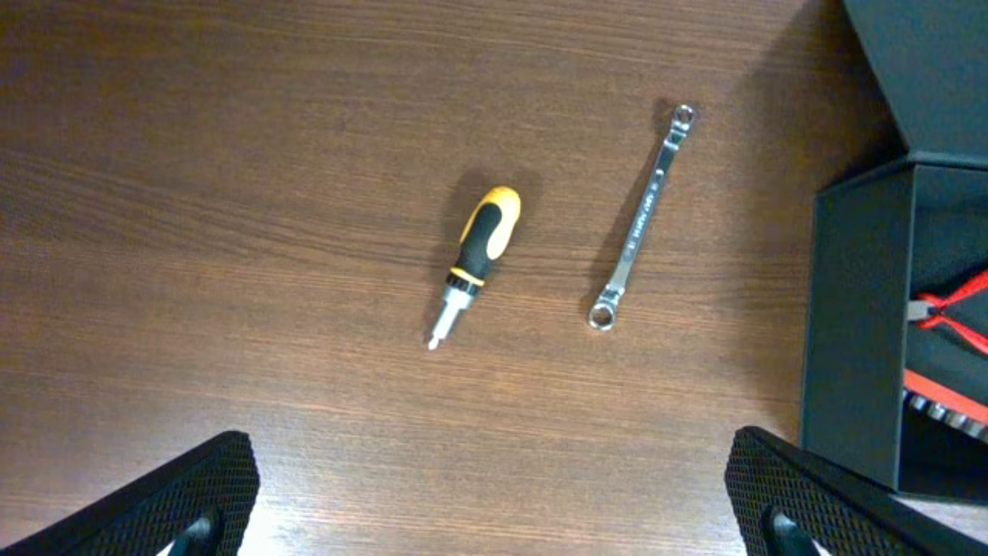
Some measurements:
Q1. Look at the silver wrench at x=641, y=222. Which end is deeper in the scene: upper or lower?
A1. The upper end.

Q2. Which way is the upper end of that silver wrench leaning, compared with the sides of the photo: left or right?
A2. Right.

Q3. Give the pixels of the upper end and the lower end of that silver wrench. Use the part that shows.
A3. x=686, y=105 and x=599, y=330

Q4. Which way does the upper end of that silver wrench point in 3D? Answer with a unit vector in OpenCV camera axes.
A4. [0.38, -0.92, 0.08]

